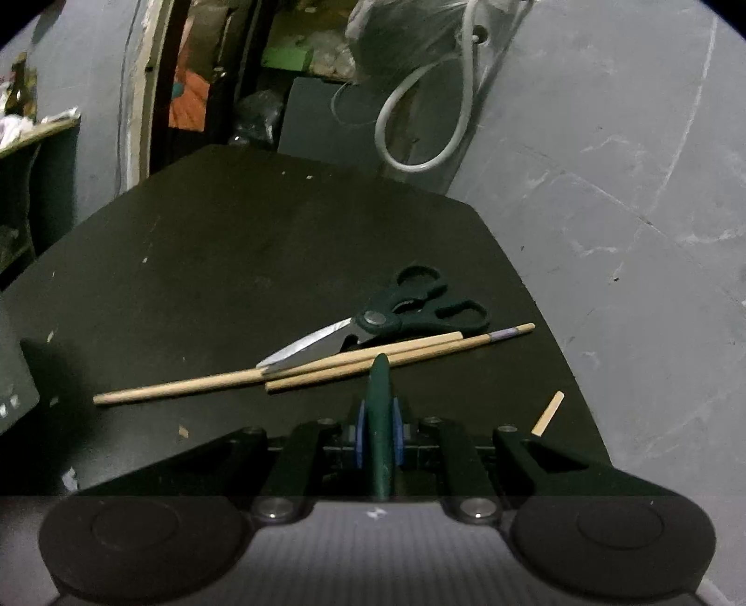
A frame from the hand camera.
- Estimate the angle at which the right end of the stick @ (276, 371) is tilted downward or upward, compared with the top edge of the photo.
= 10 degrees upward
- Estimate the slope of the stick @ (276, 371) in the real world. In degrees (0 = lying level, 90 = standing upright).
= 2 degrees
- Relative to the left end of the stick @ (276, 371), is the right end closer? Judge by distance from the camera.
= no
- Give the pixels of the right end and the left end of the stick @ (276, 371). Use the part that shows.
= (462, 334) and (93, 402)
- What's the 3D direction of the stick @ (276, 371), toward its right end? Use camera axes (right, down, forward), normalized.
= [0.87, -0.11, 0.49]
